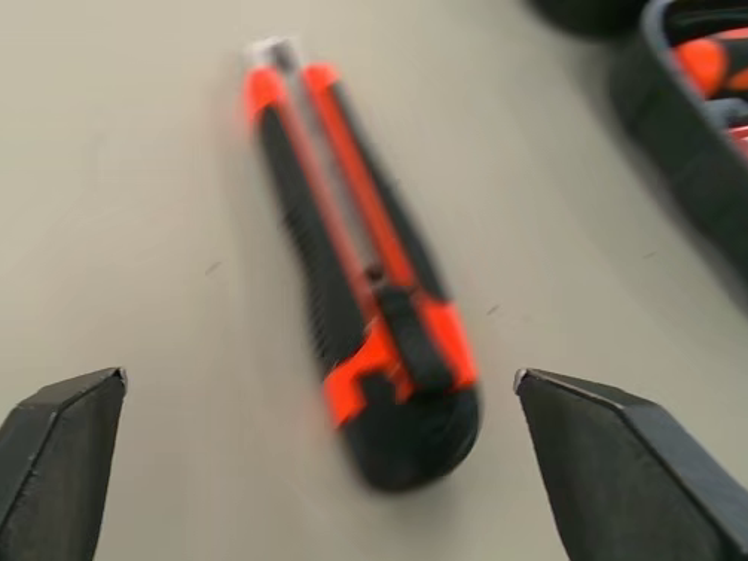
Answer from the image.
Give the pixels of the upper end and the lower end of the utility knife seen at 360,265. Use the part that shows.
277,33 and 435,482

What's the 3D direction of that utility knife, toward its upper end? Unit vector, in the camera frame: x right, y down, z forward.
(-0.30, -0.82, 0.48)

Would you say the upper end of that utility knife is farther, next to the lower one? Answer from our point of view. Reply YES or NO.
YES

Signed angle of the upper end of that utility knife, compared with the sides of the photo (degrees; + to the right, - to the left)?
-19

